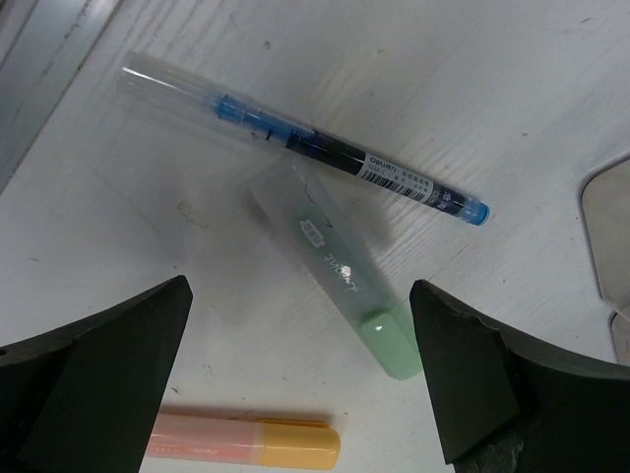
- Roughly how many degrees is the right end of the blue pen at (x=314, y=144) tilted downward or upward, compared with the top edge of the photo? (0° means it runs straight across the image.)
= downward by 23°
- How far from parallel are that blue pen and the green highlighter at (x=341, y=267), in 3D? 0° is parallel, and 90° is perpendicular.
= 35°
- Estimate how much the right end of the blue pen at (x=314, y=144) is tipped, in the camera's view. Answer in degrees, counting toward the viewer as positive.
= -8
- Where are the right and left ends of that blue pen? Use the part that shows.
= (x=487, y=218) and (x=123, y=64)
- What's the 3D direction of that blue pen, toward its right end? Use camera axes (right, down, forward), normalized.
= x=0.92, y=0.34, z=0.20
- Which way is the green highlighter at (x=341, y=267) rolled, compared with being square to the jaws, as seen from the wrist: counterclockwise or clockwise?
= counterclockwise
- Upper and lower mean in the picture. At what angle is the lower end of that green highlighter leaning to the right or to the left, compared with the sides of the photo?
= to the right by 35°
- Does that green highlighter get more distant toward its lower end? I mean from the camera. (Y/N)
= Y
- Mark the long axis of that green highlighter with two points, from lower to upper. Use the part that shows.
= (x=415, y=374) and (x=271, y=165)
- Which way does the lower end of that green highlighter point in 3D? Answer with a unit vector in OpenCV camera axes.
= x=0.53, y=0.76, z=0.38
